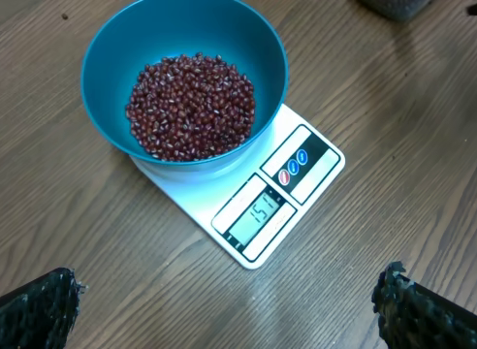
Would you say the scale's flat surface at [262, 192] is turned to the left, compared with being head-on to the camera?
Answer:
Nope.
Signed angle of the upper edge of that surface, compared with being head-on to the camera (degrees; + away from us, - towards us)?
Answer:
12
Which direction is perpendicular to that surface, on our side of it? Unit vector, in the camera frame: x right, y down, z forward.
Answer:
(0.08, -0.25, -0.96)
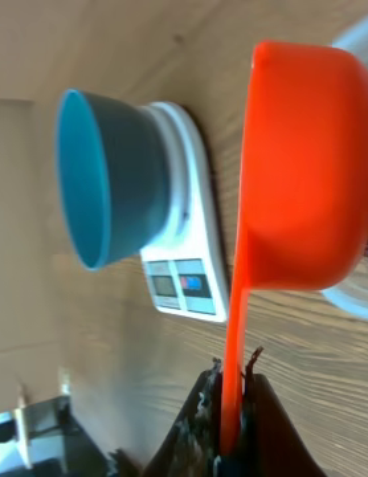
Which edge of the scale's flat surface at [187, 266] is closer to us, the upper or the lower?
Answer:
Upper.
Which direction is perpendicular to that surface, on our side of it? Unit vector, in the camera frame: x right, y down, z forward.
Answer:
(-0.86, 0.21, -0.46)
